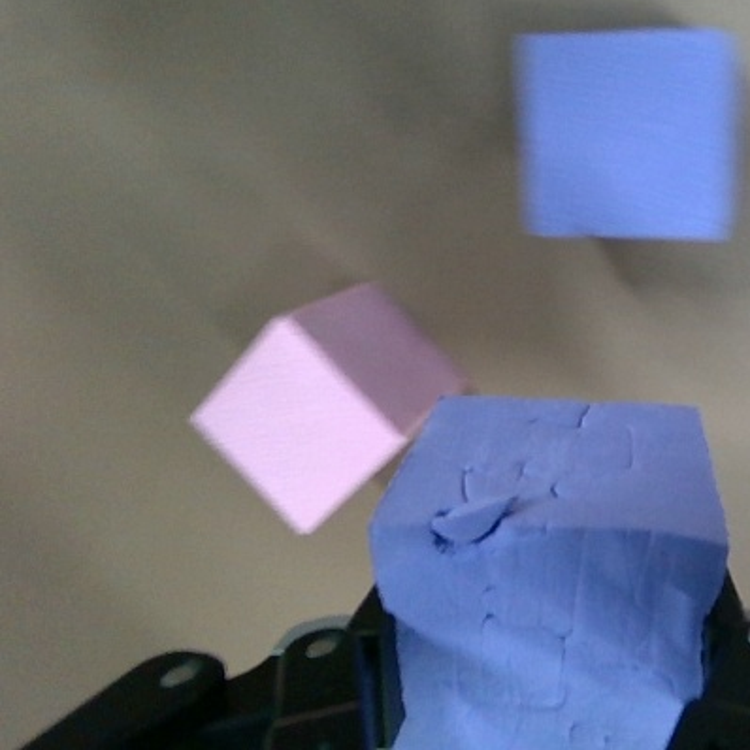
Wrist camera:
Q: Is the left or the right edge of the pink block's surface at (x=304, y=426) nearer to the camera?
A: right
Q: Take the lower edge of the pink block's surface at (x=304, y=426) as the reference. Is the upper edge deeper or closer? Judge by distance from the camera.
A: closer
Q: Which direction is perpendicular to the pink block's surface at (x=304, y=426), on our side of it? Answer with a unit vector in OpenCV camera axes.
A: (-0.46, 0.30, -0.83)
